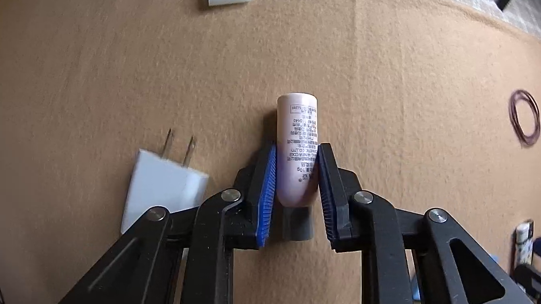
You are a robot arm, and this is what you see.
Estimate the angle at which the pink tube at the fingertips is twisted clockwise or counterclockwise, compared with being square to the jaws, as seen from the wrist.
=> 0°
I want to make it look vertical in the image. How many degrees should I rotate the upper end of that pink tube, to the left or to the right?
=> 0°
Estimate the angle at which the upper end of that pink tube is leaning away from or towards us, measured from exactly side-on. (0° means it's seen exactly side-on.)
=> Away from us by 6°
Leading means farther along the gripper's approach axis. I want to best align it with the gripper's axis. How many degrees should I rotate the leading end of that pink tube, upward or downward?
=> Turn it downward by 54°
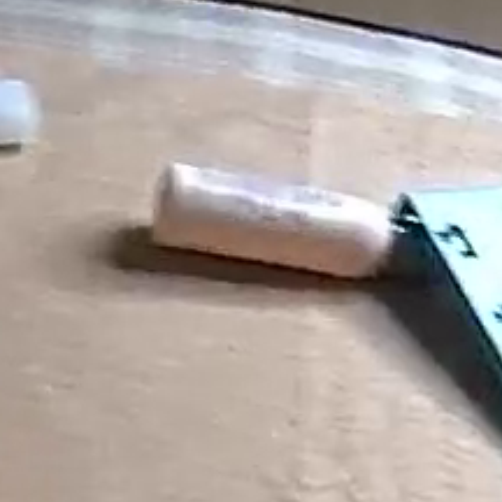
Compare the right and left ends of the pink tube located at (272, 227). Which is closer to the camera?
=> The left end
